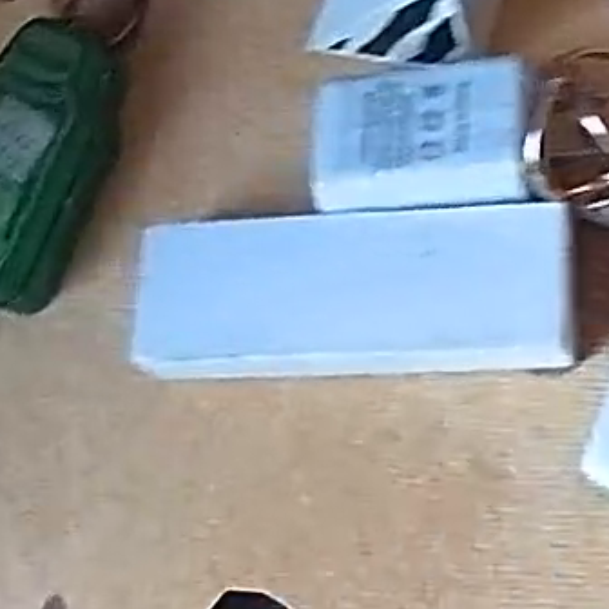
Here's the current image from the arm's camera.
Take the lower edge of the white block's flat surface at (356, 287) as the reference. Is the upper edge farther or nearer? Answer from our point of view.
farther
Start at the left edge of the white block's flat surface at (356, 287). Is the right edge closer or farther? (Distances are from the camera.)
closer
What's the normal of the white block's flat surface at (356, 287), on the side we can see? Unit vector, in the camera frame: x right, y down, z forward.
[-0.33, -0.26, -0.91]
